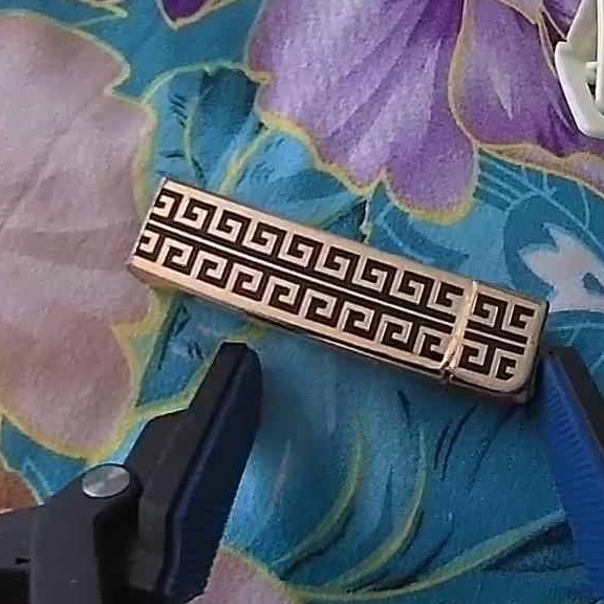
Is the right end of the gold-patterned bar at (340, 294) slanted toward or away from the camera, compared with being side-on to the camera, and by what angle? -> 5 degrees toward.
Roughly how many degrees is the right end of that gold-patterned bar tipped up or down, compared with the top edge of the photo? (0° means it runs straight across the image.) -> 19 degrees down.
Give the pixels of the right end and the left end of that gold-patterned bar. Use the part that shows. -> (541, 359) and (143, 220)
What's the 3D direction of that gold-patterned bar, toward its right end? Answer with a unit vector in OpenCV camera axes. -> (0.93, 0.33, -0.13)
